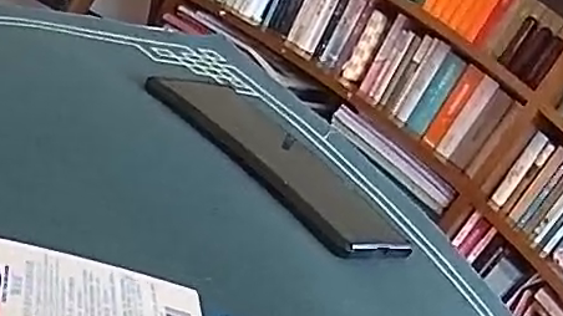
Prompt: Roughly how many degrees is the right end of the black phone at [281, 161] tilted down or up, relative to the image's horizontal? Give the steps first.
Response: Ends: right [397, 267]; left [156, 68]
Result: down by 39 degrees

